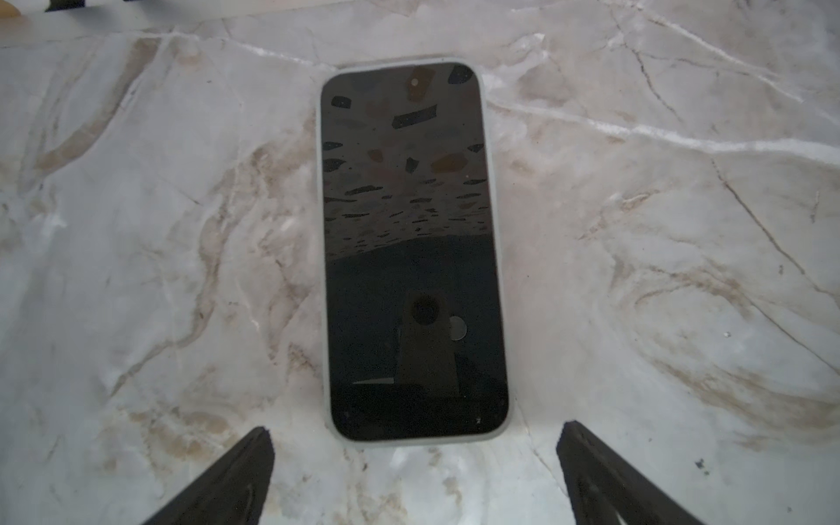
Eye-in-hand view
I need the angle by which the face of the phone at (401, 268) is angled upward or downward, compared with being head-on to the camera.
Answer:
8 degrees upward
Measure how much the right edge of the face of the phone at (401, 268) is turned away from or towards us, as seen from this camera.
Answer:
5 degrees towards us
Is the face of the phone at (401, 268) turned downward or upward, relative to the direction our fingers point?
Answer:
Upward
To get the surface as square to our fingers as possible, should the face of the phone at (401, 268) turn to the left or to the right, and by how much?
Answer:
Turn it 4 degrees to the right
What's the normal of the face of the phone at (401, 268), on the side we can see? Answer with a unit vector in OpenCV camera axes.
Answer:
x=-0.02, y=-0.16, z=-0.99
